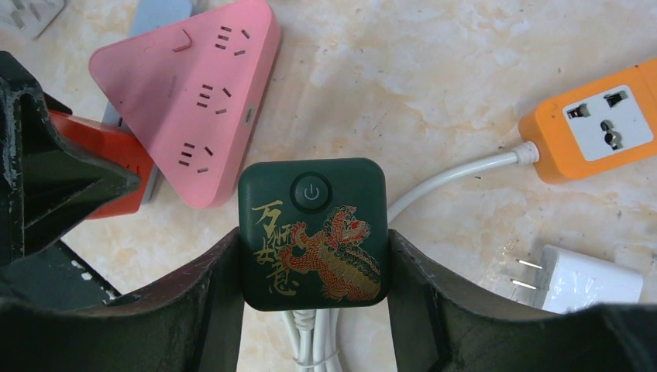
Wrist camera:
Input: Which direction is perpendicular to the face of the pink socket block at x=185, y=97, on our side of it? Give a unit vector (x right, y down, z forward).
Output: x=0.06, y=0.01, z=-1.00
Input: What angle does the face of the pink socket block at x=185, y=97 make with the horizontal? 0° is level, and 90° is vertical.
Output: 18 degrees
